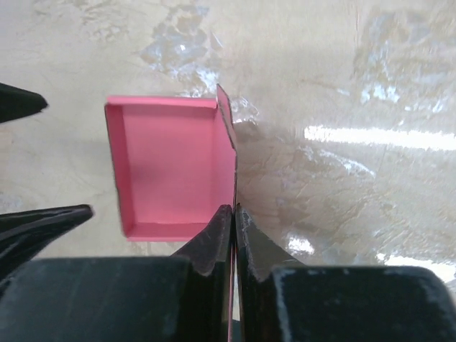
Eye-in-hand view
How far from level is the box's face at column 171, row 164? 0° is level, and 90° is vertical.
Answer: 35 degrees
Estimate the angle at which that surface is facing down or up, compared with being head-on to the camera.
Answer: Down by 24 degrees
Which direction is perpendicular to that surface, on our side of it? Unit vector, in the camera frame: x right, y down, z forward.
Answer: [0.05, 0.43, -0.90]
